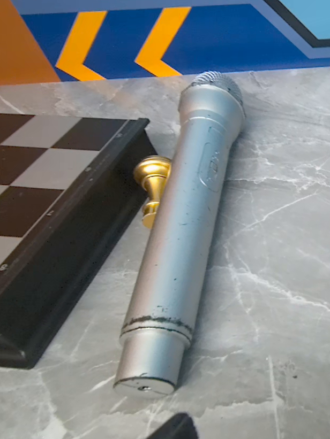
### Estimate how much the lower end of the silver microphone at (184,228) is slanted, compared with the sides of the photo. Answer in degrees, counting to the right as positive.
-14

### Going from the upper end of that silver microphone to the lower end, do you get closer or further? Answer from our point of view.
closer

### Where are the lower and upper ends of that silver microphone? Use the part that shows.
(143,396) and (221,74)

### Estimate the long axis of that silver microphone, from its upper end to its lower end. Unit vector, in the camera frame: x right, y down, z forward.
(-0.21, 0.77, -0.60)

